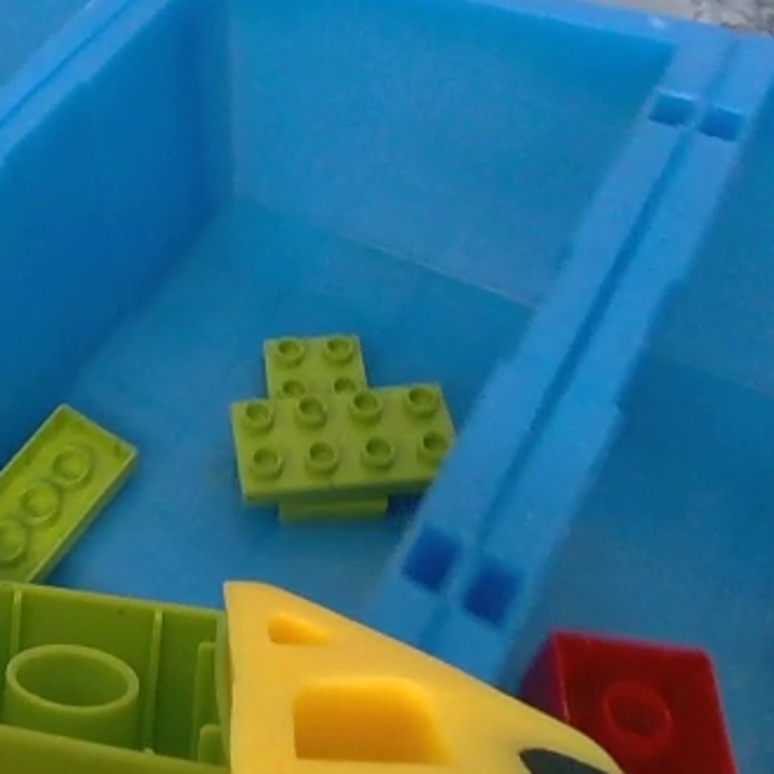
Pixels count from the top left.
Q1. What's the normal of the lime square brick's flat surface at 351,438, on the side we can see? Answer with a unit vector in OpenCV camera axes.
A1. (0.11, -0.53, -0.84)

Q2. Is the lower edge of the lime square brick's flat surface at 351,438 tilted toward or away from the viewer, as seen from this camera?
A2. toward

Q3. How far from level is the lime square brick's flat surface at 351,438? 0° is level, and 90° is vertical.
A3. 1 degree

